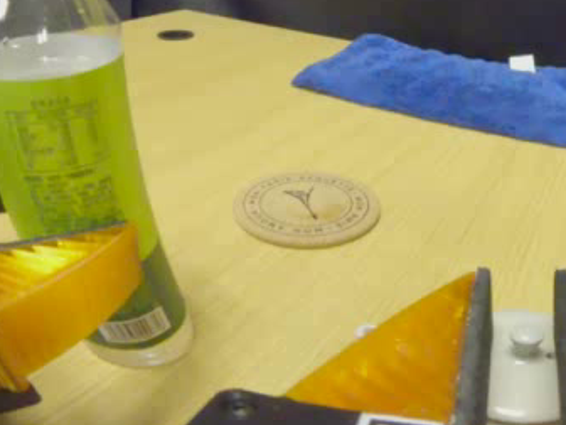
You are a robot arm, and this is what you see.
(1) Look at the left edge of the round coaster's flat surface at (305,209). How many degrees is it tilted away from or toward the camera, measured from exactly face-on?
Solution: 5 degrees away from the camera
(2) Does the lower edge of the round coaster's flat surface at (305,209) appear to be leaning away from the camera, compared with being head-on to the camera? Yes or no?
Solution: No
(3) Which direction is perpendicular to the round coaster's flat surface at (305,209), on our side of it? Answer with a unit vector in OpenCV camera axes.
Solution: (-0.06, -0.85, -0.53)
